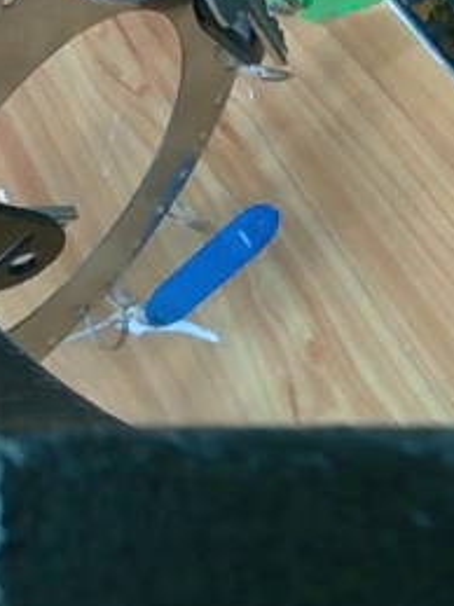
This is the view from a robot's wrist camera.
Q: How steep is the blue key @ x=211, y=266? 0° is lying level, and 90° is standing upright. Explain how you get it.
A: Ends: left x=148, y=323; right x=276, y=208
Axis, right to left (right, down, forward): (-0.70, 0.63, 0.33)
Up: (-0.34, 0.09, -0.93)
Result: 0°
